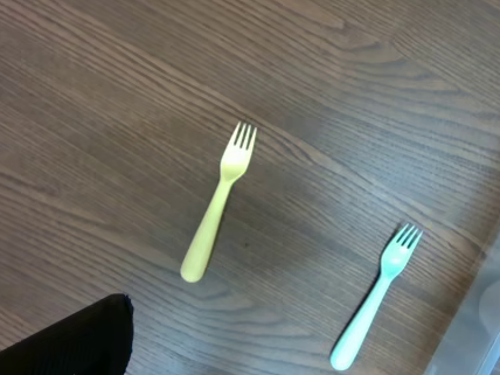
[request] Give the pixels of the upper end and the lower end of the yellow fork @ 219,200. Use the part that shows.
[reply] 249,124 and 187,281
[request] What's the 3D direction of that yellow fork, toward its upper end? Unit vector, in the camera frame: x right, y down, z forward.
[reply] (0.36, -0.93, -0.06)
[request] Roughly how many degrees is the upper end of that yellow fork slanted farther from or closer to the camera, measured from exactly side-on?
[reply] 7° closer to the camera
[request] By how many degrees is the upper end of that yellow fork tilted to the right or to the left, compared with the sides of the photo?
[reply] 22° to the right
